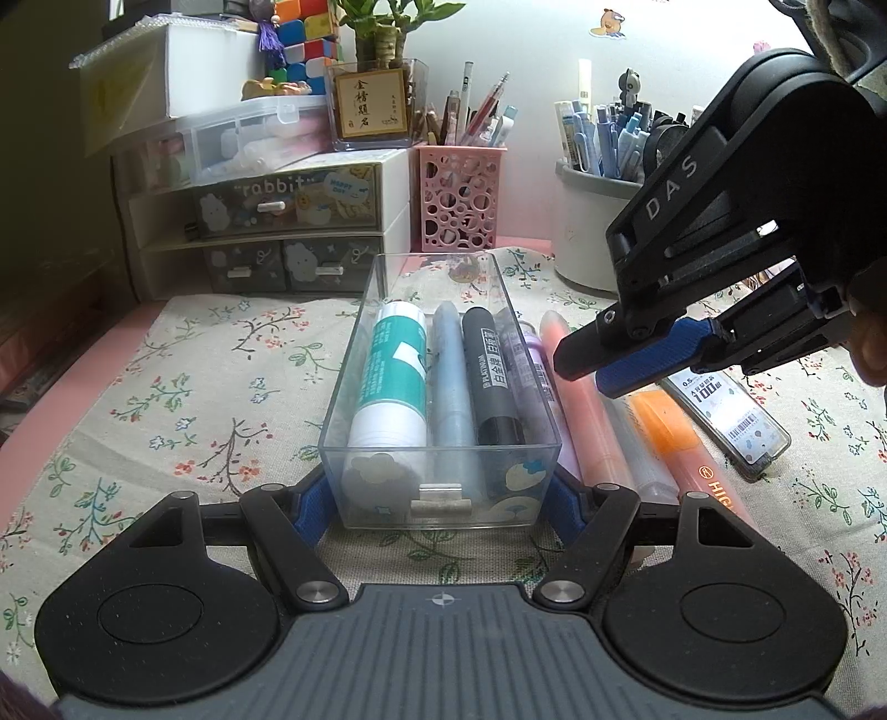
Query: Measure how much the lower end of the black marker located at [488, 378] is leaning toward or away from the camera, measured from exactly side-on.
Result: 57° toward
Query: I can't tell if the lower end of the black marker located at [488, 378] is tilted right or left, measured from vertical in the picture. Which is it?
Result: right
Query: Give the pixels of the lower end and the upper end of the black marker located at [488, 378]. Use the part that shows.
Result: [502, 448] and [473, 307]
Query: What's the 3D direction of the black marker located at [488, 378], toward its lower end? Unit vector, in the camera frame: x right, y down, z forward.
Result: x=0.03, y=0.53, z=-0.85
